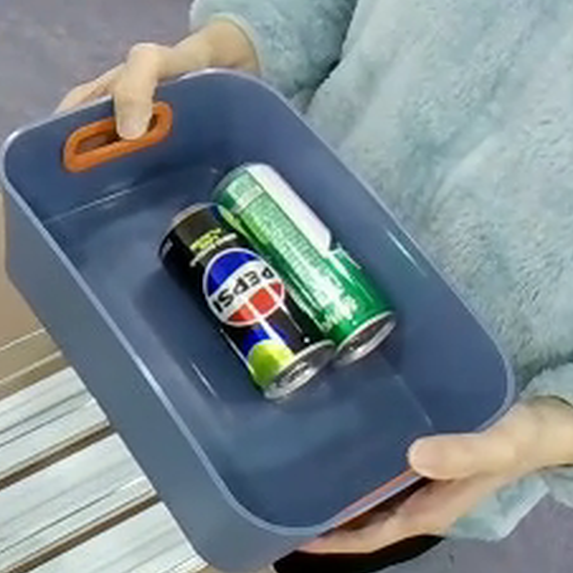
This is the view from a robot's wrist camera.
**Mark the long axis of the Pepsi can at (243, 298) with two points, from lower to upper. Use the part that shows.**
(304, 384) and (179, 214)

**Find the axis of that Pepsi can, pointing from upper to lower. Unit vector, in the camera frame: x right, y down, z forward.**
(0.56, 0.75, -0.35)

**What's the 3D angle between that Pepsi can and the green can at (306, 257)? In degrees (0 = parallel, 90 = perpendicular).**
3 degrees

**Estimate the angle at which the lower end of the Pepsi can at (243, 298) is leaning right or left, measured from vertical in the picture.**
right by 36 degrees

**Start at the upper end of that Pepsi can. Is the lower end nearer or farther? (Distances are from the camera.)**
nearer

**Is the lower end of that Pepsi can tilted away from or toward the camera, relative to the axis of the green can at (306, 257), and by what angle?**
toward by 2 degrees

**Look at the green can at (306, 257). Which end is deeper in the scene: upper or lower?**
upper

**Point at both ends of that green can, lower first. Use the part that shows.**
(377, 345) and (231, 172)

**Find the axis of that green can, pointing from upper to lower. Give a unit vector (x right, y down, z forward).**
(0.60, 0.74, -0.31)

